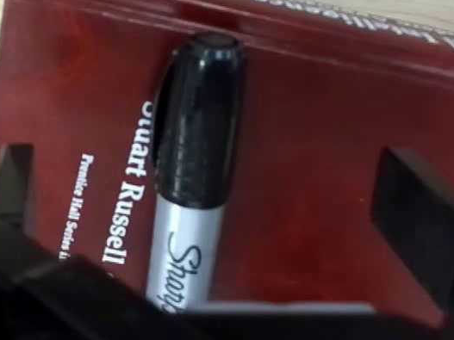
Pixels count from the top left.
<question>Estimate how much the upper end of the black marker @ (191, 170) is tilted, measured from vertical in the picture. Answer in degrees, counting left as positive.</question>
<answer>-5</answer>
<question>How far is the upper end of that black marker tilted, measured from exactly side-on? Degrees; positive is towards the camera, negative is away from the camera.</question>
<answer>26</answer>
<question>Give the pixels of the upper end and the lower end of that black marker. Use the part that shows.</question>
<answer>(204, 32) and (179, 313)</answer>
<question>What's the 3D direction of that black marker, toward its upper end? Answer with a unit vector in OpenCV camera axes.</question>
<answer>x=0.11, y=-0.91, z=-0.41</answer>
